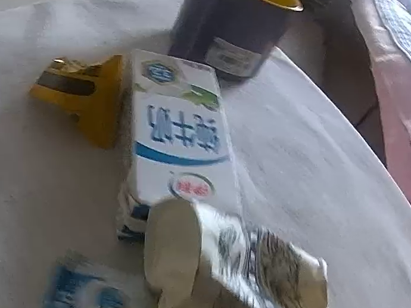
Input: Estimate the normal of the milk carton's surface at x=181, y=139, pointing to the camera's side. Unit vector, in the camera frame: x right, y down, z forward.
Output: (0.42, -0.59, -0.69)
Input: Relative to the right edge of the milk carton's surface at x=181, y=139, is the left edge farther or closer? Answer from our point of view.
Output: Closer.
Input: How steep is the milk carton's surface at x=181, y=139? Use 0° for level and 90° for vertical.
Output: 2°.
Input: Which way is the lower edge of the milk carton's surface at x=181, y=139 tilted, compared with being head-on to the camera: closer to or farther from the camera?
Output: Closer.
